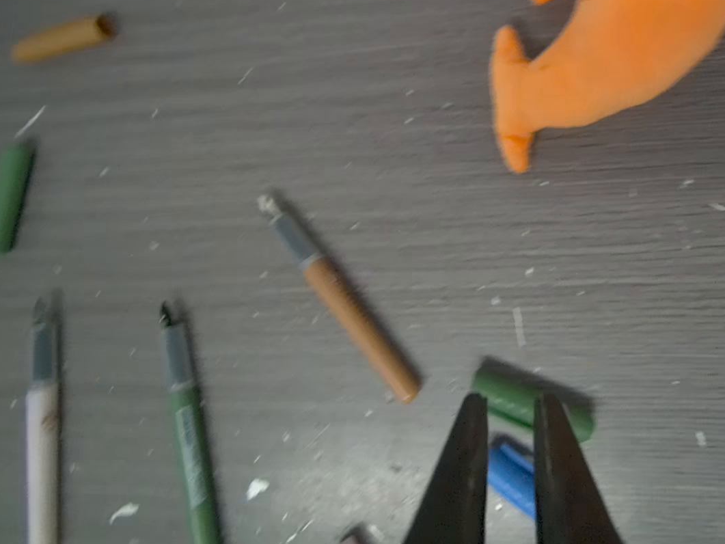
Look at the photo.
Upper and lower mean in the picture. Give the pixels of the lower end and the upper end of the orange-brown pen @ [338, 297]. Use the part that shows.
[413, 399] and [263, 194]
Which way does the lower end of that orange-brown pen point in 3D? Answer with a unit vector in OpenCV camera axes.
x=0.61, y=0.76, z=-0.23
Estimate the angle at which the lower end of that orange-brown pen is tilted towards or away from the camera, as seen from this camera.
Towards the camera by 14 degrees
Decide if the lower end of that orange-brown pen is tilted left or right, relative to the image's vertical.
Right
